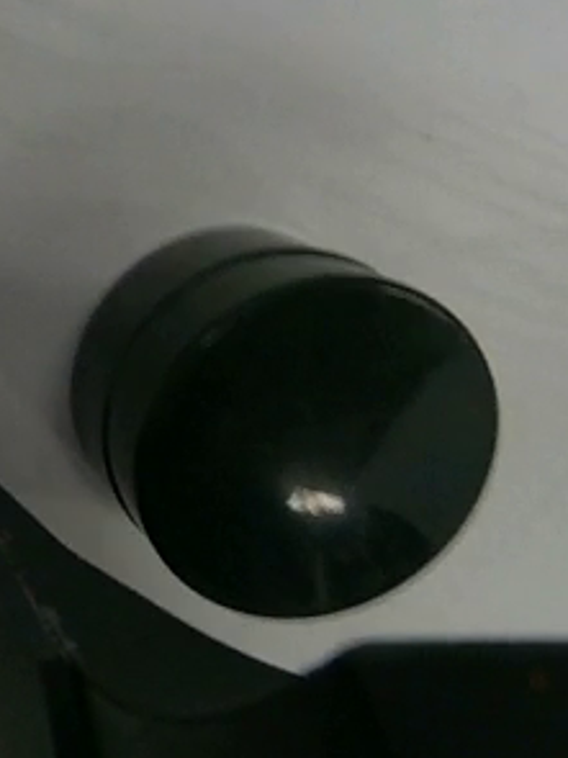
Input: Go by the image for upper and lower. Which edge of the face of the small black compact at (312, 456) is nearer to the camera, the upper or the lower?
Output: the upper edge
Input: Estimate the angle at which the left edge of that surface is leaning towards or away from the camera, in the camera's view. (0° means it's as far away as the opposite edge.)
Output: towards the camera by 28°
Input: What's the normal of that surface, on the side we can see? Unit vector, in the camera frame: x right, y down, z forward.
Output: [0.43, 0.30, -0.85]
